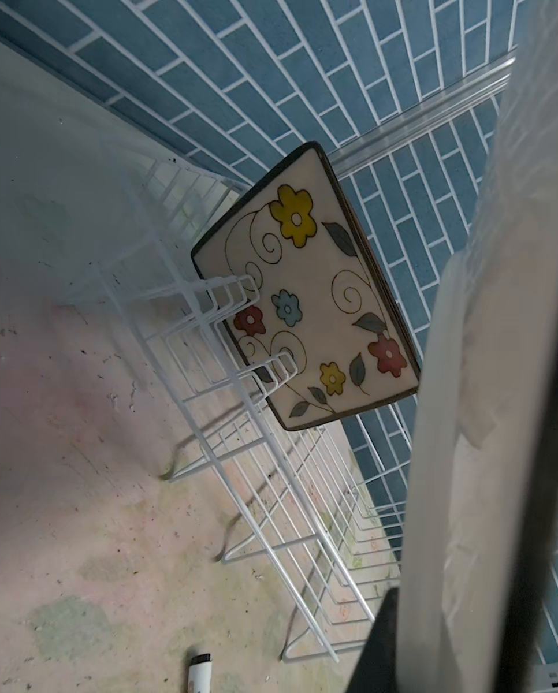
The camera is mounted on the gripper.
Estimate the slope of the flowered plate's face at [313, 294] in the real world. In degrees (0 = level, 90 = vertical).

72°.

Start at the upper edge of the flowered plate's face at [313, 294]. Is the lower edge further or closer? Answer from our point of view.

Further.

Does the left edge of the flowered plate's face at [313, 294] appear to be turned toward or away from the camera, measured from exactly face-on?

Away from the camera.

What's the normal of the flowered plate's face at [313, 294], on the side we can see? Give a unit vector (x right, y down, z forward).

x=-0.59, y=0.38, z=-0.71

